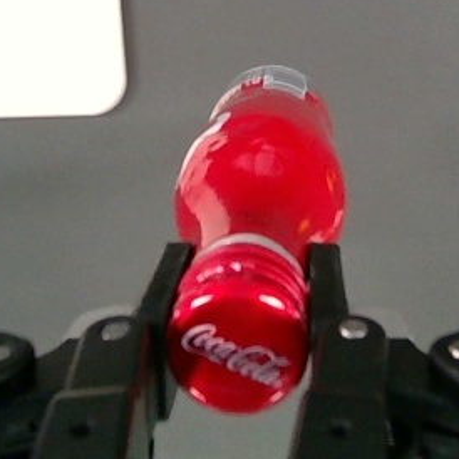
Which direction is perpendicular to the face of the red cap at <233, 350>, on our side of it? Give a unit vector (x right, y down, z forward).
[-0.06, 0.49, -0.87]
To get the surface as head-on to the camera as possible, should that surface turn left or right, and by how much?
turn it 4 degrees right
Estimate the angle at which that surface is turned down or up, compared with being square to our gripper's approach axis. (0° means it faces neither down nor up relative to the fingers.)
7 degrees down
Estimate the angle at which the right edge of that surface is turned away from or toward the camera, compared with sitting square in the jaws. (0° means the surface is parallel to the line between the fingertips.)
1 degree away
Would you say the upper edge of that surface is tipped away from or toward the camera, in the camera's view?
toward
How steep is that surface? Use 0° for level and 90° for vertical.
5 degrees
